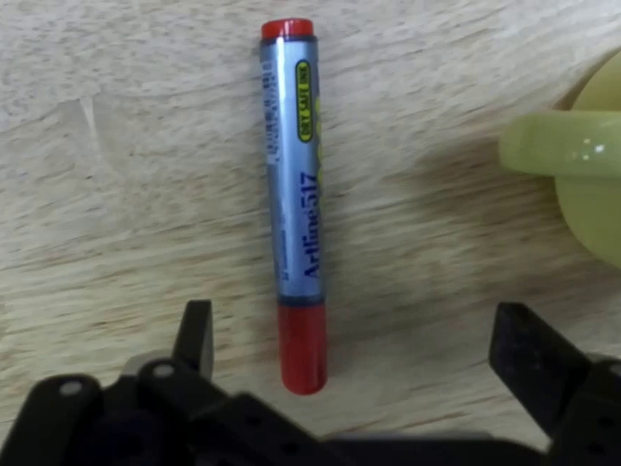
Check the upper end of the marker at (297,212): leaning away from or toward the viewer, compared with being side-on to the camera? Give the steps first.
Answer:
Ends: upper (286,18); lower (307,394)
Axis, lower to upper (right, down, forward): [-0.05, -0.97, -0.24]
Result: Toward the viewer.
